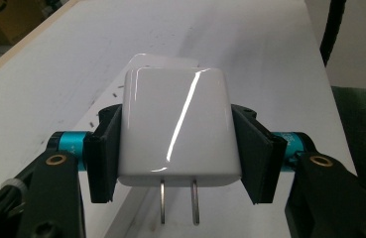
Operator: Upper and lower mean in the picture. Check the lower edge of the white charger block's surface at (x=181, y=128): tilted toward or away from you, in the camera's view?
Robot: Toward me.
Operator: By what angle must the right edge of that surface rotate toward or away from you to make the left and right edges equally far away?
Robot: Turn it toward me by 6 deg.
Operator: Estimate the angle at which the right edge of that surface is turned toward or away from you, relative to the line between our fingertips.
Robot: Toward me by 1 deg.
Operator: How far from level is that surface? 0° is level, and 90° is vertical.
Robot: 21 deg.
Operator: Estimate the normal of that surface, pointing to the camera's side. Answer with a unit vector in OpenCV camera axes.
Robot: [0.10, -0.44, -0.89]
